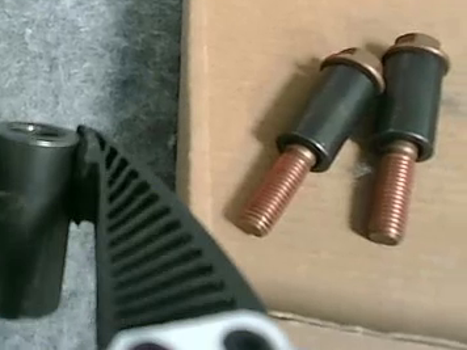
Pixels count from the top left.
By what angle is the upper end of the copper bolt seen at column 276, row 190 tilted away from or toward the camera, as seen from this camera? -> 25 deg away from the camera.
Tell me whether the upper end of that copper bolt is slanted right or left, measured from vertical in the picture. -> Right.
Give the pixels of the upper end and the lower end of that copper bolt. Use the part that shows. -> column 305, row 148 and column 247, row 233
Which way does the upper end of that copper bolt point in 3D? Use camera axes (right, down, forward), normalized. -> [0.54, -0.74, 0.40]
